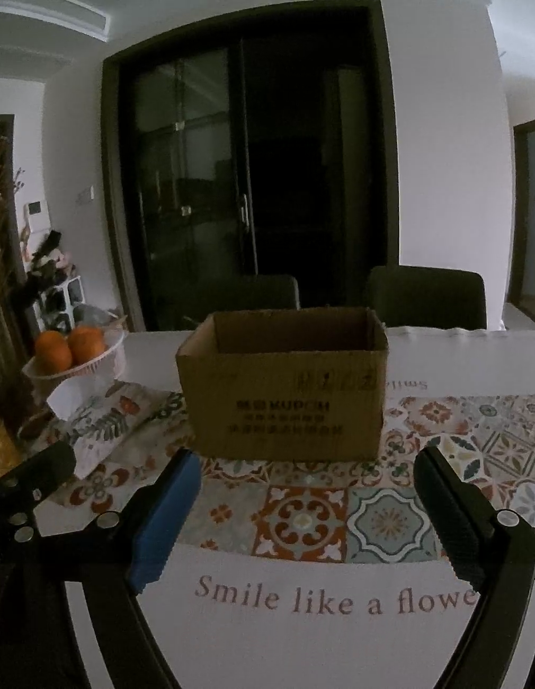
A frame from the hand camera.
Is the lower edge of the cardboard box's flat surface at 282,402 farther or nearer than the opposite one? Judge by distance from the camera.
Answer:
farther
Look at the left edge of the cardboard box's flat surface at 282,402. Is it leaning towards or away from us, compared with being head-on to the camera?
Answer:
away
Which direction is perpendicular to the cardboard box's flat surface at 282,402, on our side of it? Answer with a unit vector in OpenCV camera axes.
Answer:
(-0.18, 0.41, -0.89)
